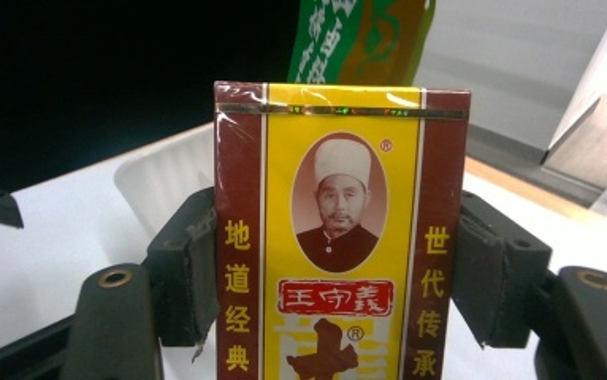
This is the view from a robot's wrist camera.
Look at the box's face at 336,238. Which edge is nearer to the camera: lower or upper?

Upper.

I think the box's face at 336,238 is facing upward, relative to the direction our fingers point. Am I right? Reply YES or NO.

YES

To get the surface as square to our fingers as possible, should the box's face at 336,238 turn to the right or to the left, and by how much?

0°.

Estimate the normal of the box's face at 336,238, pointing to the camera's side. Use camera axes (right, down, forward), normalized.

[0.01, 0.15, -0.99]

